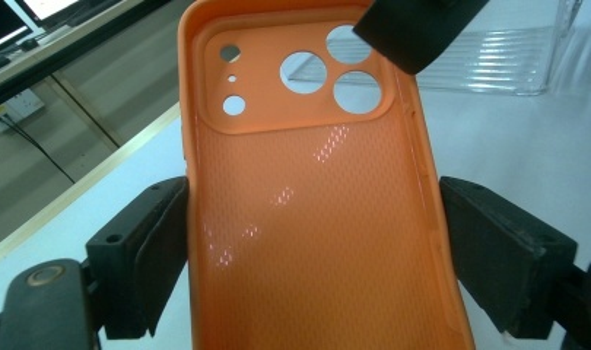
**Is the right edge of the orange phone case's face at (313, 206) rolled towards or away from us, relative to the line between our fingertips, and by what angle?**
0 deg

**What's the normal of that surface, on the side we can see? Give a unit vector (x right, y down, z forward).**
x=0.04, y=-0.21, z=-0.98

